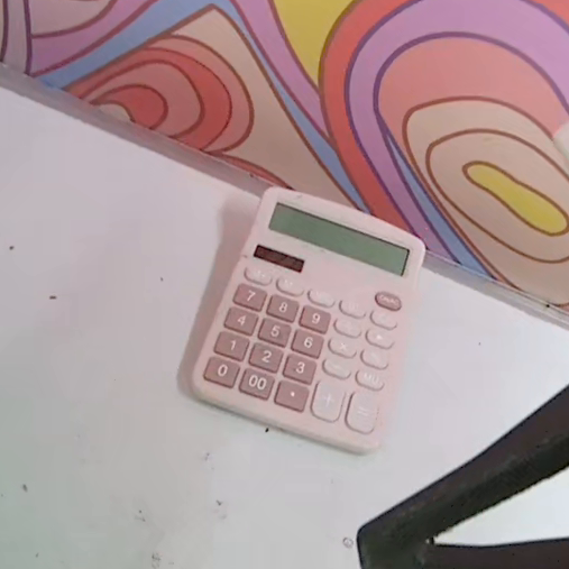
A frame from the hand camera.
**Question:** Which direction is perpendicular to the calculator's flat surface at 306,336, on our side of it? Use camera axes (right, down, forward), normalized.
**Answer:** x=0.15, y=-0.52, z=-0.84

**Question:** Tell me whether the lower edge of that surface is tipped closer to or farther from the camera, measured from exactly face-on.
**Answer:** Closer

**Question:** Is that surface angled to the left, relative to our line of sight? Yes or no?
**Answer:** No

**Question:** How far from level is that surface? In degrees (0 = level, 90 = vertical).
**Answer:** 9°

